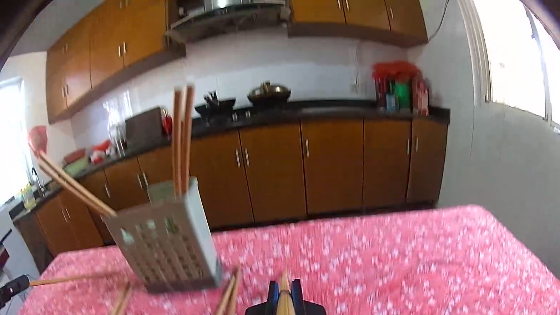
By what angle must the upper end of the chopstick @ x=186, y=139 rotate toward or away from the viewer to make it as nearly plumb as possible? turn it away from the viewer by 25°
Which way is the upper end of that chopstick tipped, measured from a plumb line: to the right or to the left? to the right
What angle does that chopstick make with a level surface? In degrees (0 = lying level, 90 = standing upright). 62°
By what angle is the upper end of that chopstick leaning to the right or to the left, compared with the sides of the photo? to the right by 3°
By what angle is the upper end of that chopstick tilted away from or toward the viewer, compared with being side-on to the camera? toward the viewer by 30°
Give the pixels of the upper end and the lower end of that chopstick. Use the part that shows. x=191, y=85 and x=185, y=194
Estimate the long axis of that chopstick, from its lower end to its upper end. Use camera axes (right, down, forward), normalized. x=0.28, y=-0.82, z=-0.49
